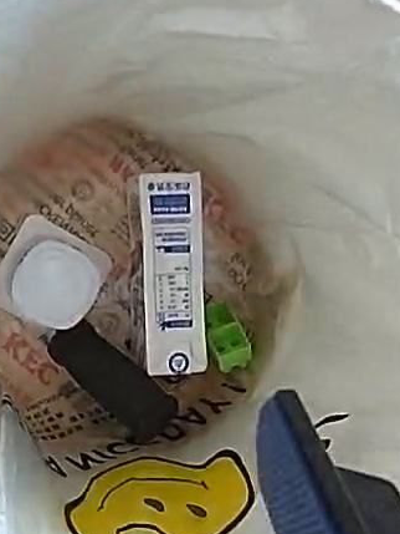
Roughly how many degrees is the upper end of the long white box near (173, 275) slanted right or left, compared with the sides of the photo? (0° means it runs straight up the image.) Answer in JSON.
{"direction": "left", "degrees": 3}
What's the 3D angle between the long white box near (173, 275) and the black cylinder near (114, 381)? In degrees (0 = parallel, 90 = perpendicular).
47 degrees
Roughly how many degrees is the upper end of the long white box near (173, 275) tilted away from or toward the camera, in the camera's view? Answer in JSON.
{"direction": "toward", "degrees": 1}
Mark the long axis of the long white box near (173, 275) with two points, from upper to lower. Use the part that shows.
(167, 172) and (177, 377)
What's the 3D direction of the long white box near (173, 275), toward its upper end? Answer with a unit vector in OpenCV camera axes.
x=-0.05, y=-1.00, z=0.00
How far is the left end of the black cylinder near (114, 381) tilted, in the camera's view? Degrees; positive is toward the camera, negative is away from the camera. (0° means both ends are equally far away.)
-7
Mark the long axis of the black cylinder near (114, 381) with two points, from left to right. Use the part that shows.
(57, 328) and (171, 433)
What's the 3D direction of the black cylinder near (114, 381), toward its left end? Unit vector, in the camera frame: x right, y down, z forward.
x=-0.75, y=-0.65, z=0.13
